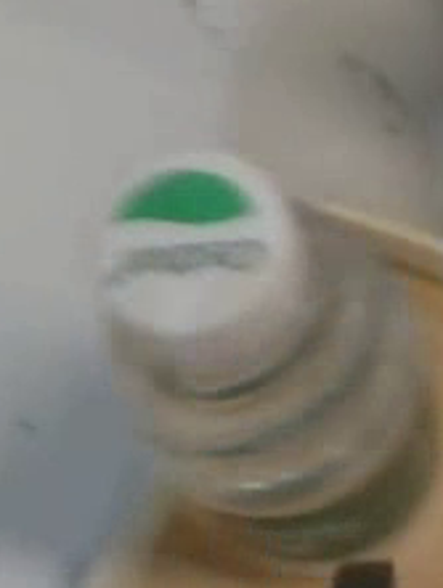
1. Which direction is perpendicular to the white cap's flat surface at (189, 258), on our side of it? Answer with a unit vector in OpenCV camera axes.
x=-0.16, y=-0.26, z=-0.95
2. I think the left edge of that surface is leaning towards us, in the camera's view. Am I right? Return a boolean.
false
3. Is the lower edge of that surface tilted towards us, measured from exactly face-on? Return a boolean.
true
